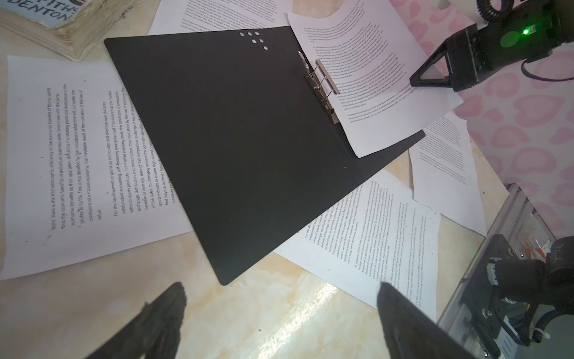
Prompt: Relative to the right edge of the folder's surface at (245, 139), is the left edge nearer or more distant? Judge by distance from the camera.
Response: nearer

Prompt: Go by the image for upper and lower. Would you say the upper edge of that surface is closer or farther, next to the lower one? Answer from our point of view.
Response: farther

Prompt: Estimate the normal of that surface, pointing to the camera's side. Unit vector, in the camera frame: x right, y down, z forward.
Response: x=0.39, y=-0.33, z=-0.86

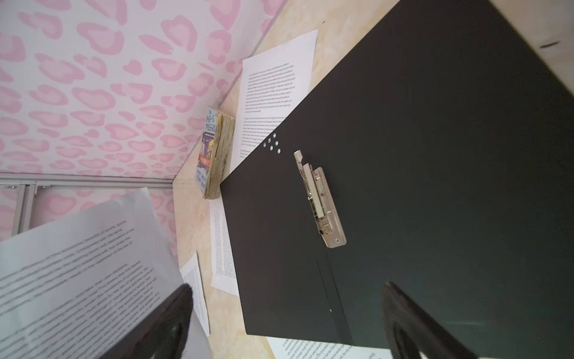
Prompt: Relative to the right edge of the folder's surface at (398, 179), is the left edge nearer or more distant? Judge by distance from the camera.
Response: more distant

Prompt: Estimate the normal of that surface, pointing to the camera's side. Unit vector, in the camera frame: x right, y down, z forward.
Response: x=-0.72, y=-0.04, z=-0.69

